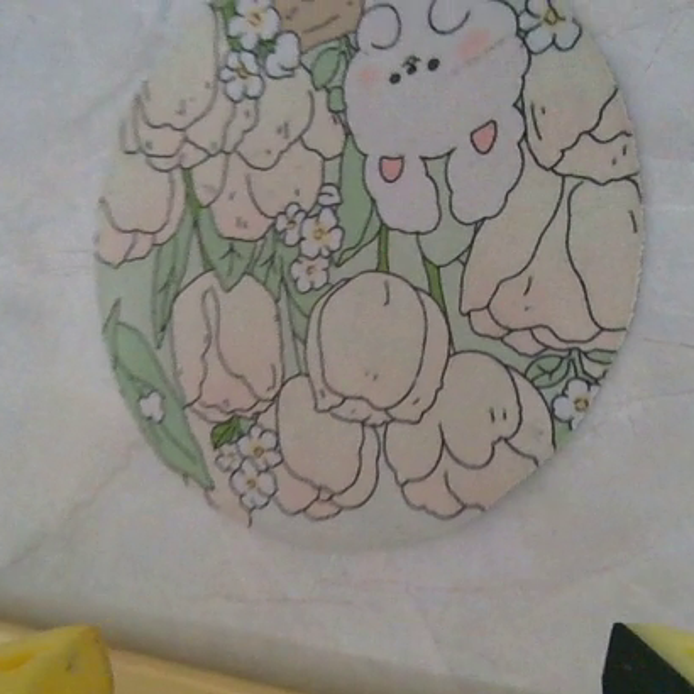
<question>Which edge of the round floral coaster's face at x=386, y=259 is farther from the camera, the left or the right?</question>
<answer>Left</answer>
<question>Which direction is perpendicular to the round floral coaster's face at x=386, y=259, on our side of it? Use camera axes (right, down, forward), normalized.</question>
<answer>(-0.44, 0.01, -0.90)</answer>
